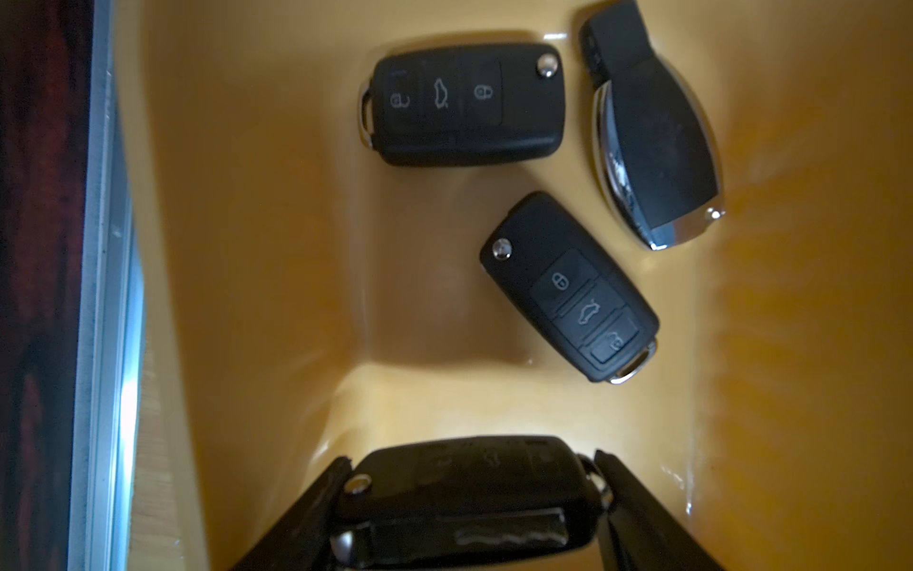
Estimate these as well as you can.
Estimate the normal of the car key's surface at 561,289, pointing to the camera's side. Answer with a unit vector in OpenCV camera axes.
[-0.07, 0.09, -0.99]

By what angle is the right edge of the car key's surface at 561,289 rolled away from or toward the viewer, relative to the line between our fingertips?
toward by 2 degrees

